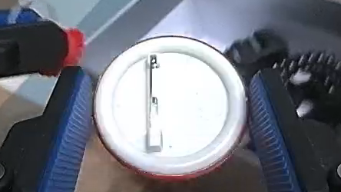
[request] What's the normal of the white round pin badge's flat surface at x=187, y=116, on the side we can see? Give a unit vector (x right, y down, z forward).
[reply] [-0.01, -0.37, -0.93]
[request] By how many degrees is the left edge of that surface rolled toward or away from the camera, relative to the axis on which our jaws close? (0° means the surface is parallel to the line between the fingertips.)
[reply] Away from the camera by 1 degree.
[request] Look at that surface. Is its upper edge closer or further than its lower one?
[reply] Further.
